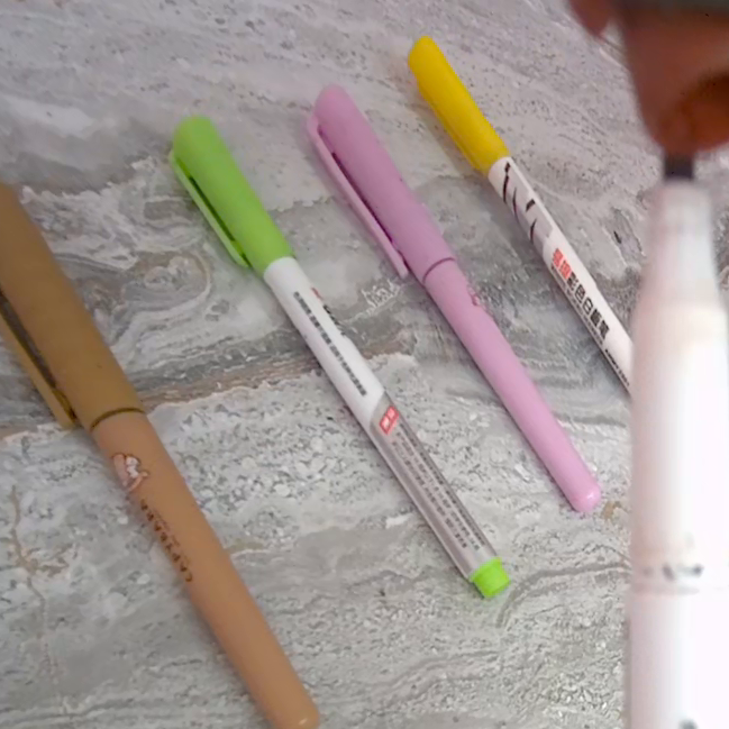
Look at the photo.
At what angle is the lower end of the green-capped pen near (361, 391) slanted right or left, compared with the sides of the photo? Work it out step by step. Ends: lower (500, 591); upper (176, 125)
Result: Right by 35°
